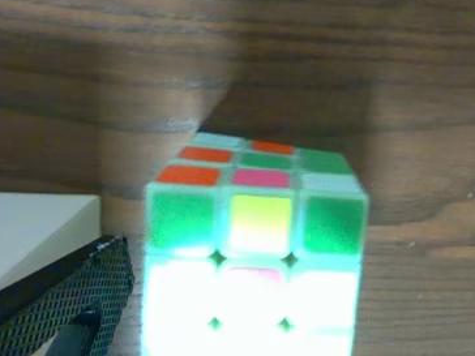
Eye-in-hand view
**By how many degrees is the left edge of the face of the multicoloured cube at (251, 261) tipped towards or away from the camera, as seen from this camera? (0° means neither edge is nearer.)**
2 degrees away from the camera

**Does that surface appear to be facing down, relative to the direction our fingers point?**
no

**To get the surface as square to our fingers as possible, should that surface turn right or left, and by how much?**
turn it 6 degrees left

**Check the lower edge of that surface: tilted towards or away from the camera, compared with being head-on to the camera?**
away from the camera

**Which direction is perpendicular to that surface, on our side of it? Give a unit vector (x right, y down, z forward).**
(-0.06, 0.27, -0.96)

